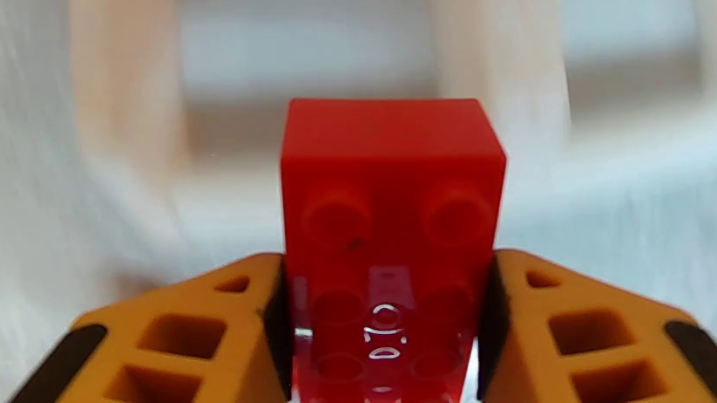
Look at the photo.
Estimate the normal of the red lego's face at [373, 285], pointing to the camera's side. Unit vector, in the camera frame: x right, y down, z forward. x=-0.01, y=0.50, z=-0.87
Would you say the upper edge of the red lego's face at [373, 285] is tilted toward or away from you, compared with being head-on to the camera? Toward me
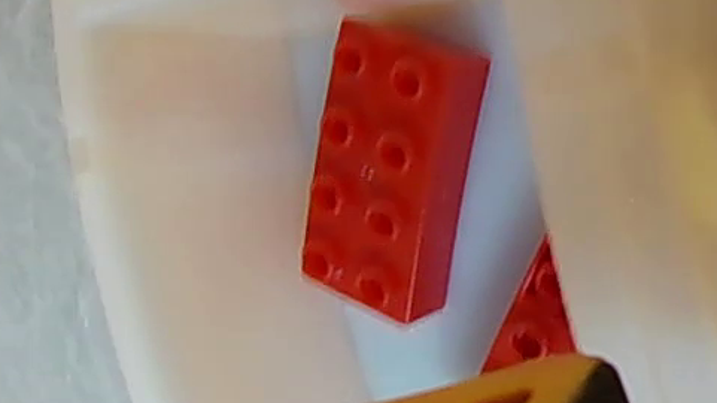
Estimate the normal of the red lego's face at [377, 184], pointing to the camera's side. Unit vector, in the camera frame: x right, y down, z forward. x=-0.50, y=0.16, z=-0.85
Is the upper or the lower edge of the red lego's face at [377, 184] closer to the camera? The upper edge
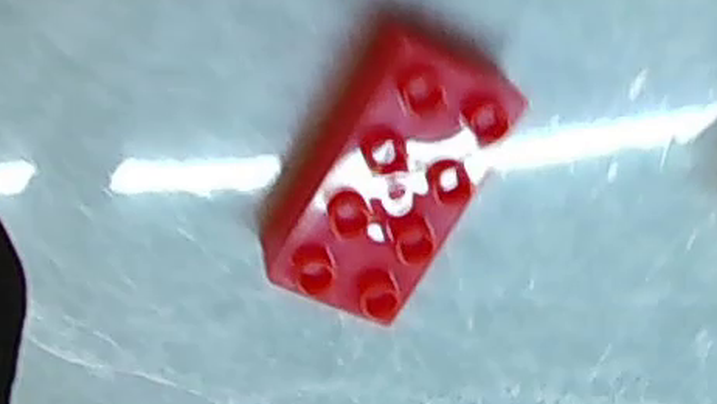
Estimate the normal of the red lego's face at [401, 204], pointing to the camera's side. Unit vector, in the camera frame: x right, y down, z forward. x=0.15, y=0.42, z=-0.90
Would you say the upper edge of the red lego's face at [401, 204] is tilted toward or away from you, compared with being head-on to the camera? Toward me
